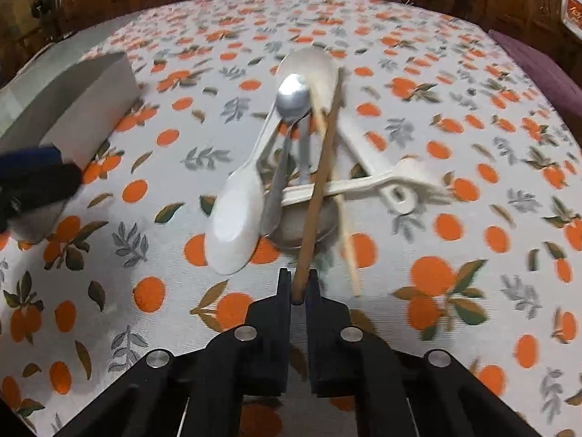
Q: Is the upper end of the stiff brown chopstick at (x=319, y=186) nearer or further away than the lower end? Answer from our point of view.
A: Further away.
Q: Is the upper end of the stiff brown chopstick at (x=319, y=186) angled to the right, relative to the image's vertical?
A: Yes.
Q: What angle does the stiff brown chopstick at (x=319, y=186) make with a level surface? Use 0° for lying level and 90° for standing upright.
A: 1 degree.
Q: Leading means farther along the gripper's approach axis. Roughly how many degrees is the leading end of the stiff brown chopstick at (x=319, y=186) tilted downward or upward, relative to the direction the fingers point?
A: 40 degrees up.
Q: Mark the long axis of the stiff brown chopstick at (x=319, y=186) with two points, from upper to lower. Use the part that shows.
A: (x=342, y=69) and (x=294, y=304)
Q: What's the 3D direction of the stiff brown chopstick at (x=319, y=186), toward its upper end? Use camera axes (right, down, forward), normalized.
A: x=0.22, y=-0.81, z=0.54
